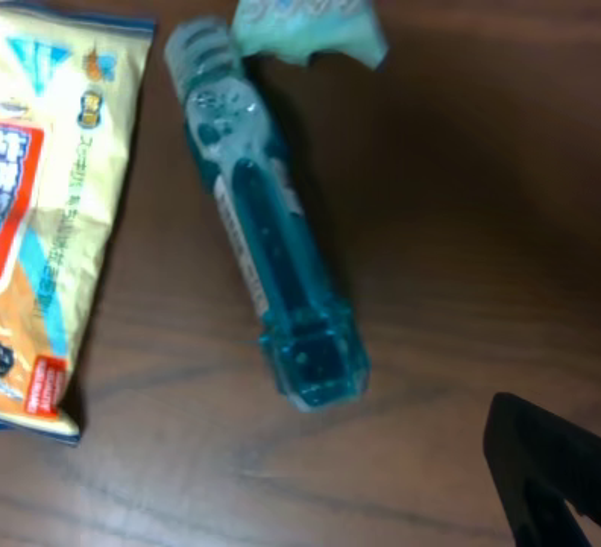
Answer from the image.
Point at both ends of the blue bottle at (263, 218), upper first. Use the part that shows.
(191, 20) and (331, 406)

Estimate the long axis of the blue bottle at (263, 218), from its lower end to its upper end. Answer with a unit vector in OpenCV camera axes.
x=-0.34, y=-0.93, z=0.14

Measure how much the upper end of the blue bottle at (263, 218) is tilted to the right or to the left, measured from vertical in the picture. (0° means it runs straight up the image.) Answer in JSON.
{"direction": "left", "degrees": 20}

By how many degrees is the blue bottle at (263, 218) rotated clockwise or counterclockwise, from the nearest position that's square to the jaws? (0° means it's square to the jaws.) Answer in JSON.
{"direction": "CCW", "degrees": 23}

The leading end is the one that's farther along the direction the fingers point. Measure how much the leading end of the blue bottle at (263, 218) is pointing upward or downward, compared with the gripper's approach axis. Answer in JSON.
{"direction": "up", "degrees": 54}

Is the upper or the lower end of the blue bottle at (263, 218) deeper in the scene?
the upper end

